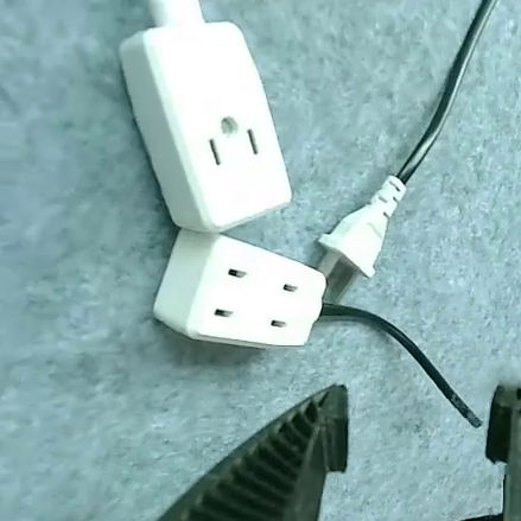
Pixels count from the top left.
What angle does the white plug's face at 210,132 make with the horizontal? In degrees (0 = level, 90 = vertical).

5°

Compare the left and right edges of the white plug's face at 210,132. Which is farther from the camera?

right

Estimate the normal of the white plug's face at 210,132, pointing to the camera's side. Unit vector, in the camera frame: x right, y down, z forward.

(0.57, 0.18, -0.80)

